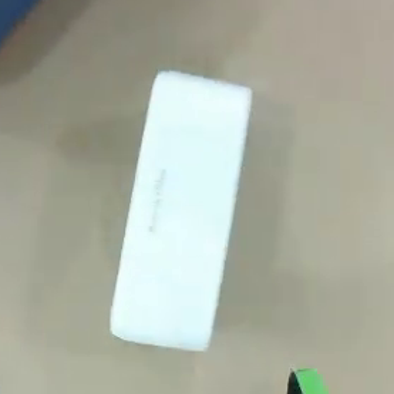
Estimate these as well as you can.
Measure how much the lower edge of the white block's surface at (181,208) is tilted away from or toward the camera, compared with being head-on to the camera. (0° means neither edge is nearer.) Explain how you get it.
Normal (right, down, forward): [0.00, -0.16, -0.99]
Result: 8 degrees toward

